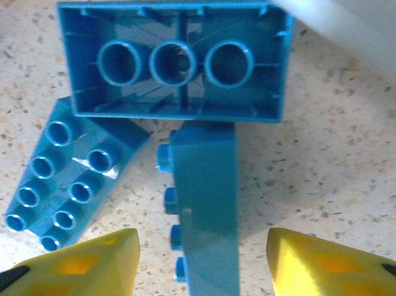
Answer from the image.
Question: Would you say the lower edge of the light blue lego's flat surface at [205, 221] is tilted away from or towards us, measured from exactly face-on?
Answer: away from us

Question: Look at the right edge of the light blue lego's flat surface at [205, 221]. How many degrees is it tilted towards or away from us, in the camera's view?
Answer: 5 deg towards us

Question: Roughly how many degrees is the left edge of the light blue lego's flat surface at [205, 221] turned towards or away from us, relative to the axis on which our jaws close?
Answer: 5 deg away from us

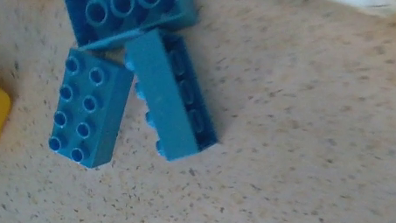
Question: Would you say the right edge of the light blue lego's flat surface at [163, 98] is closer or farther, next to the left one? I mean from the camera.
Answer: closer

